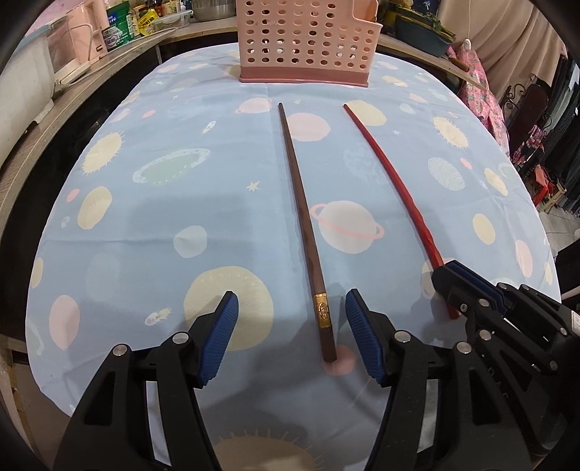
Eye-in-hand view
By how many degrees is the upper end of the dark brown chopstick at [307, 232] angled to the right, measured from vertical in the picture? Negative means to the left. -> -11
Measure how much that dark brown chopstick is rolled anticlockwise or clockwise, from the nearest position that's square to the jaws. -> 11 deg anticlockwise
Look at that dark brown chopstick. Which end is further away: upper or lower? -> upper
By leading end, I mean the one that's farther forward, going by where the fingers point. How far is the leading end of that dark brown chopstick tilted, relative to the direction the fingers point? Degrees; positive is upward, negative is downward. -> 47
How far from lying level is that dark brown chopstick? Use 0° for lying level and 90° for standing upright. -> 1 deg
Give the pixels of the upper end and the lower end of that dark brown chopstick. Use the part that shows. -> [279, 103] and [331, 362]
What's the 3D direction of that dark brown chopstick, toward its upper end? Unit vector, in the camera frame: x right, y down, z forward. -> (-0.14, -0.88, 0.45)
